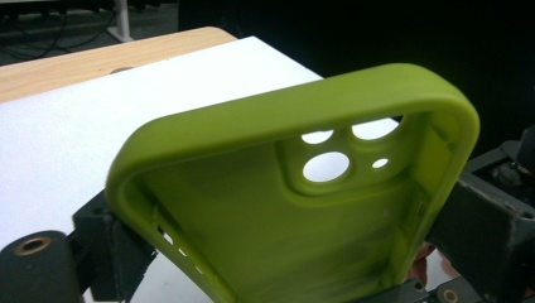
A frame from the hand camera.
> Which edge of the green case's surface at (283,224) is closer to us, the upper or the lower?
The upper edge.
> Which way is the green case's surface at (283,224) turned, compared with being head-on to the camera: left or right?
Right.
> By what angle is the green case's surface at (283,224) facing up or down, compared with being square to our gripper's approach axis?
Down by 20 degrees.
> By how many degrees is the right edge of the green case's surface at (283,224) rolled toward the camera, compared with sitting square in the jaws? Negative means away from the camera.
-8
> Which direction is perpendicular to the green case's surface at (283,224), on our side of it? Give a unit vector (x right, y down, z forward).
(0.13, 0.60, -0.79)
